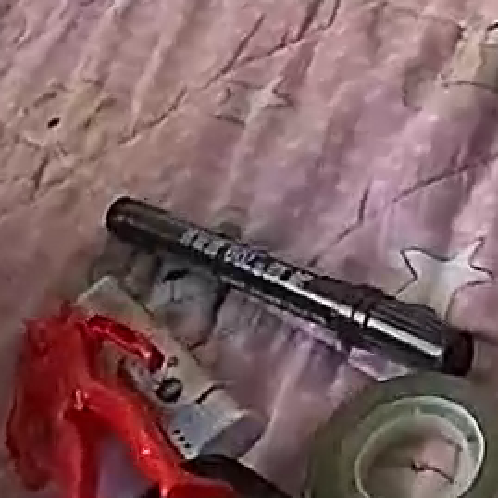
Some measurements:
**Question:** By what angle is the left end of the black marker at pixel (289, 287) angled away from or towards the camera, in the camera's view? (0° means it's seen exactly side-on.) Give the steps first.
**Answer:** Ends: left (107, 211); right (470, 367)
Axis, right to left (right, down, forward): x=-0.68, y=-0.28, z=0.67
Result: away by 41 degrees

